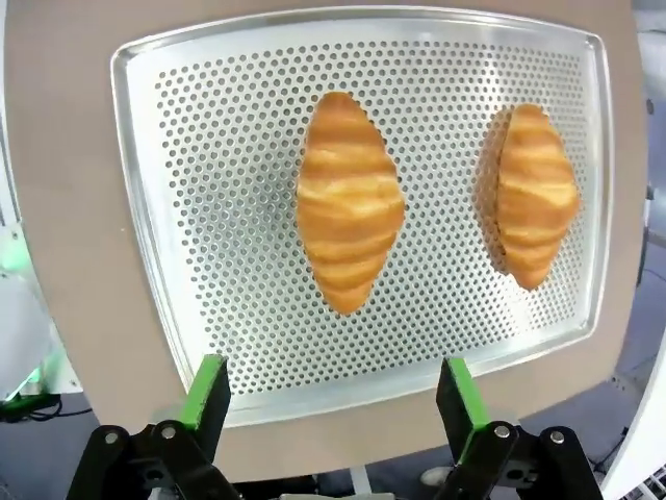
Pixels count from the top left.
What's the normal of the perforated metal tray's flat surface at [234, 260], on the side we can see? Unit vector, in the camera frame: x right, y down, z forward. (0.15, 0.28, -0.95)
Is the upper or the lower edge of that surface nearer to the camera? upper
